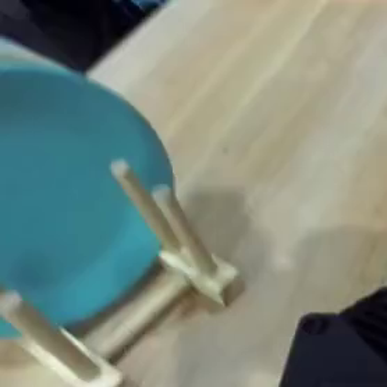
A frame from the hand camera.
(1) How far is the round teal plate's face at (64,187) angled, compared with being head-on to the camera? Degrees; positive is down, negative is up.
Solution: 19
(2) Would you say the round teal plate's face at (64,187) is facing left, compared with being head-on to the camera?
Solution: no
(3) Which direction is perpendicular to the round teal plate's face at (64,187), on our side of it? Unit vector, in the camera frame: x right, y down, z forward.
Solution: x=0.51, y=0.32, z=-0.80
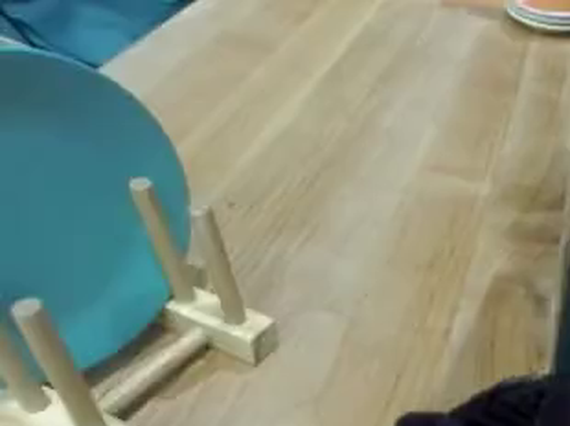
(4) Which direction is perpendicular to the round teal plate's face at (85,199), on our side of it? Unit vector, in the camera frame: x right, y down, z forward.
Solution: x=0.68, y=0.21, z=-0.70
